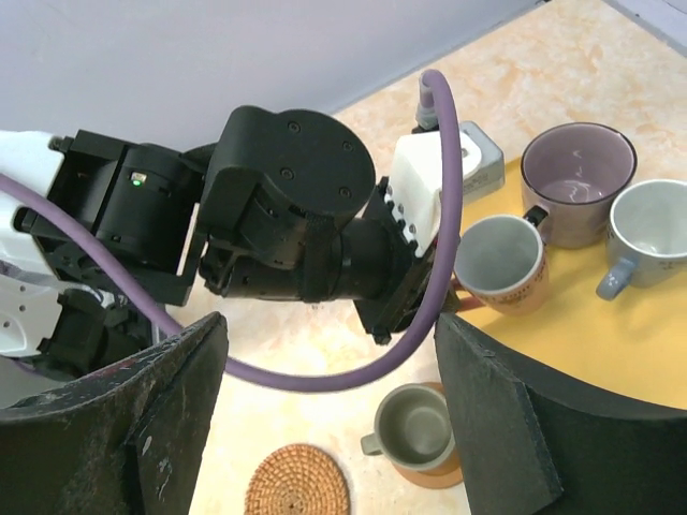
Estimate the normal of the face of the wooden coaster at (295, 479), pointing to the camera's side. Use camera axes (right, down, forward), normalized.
x=-0.35, y=-0.46, z=-0.82
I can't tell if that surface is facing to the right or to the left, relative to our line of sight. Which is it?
Left.
